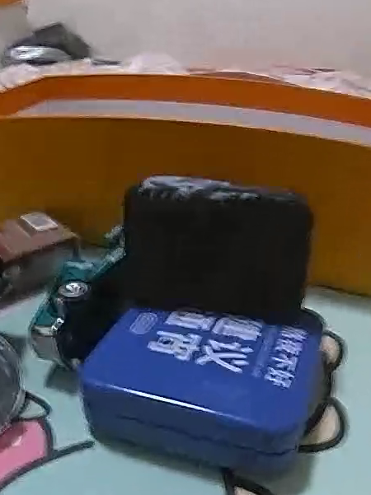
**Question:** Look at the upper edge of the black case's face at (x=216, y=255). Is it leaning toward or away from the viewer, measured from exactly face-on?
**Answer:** toward the viewer

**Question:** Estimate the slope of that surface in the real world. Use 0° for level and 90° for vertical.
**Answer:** 77°

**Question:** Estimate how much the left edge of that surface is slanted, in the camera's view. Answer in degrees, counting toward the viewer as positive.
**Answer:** -7

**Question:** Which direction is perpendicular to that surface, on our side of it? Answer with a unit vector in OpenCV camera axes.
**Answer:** [-0.18, 0.24, -0.95]

